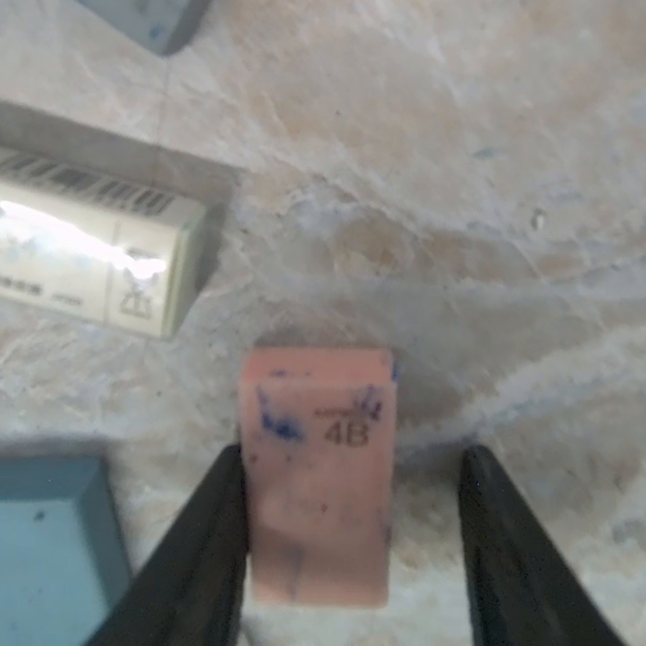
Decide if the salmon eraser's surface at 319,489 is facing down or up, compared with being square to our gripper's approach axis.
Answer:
Up
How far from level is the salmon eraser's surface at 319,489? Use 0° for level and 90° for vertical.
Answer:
3°
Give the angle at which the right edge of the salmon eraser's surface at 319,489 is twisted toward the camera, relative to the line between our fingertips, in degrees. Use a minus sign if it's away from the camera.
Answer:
1
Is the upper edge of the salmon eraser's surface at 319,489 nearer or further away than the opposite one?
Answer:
Nearer
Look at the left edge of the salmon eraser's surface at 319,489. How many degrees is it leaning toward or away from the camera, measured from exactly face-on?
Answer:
Away by 7°
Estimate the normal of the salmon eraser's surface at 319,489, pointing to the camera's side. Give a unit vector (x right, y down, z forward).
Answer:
x=-0.09, y=0.49, z=-0.87
